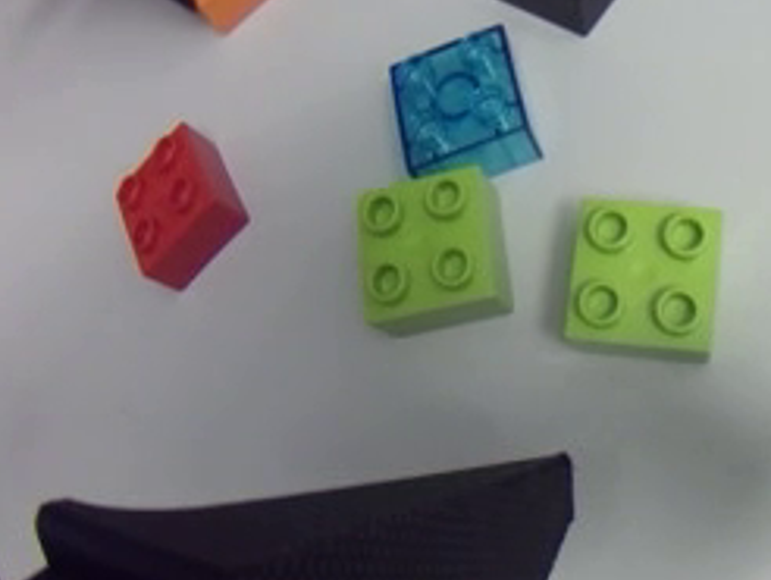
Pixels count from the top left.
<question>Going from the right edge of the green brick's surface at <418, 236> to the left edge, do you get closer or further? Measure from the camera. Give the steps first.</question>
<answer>Normal (right, down, forward): (-0.40, -0.22, -0.89)
Result: further</answer>
